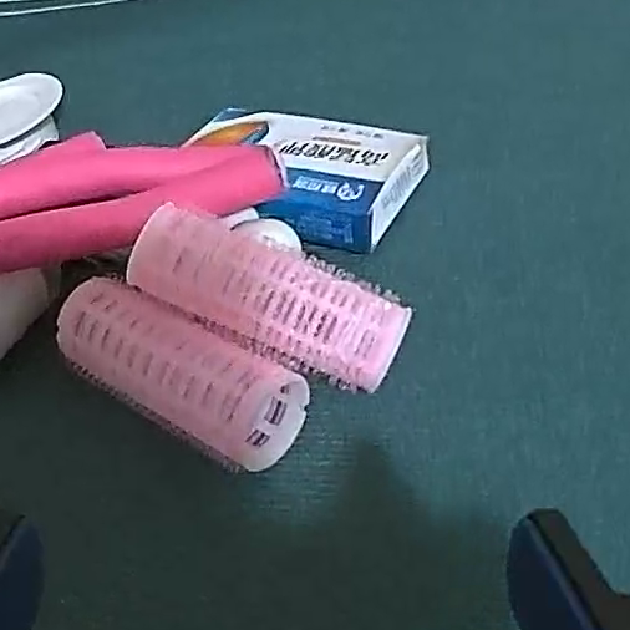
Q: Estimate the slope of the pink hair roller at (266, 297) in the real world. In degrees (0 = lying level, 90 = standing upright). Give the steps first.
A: Ends: left (136, 240); right (395, 355)
Axis, right to left (right, down, forward): x=-0.91, y=-0.41, z=0.08
Up: x=-0.12, y=-0.69, z=-0.71
Result: 19°
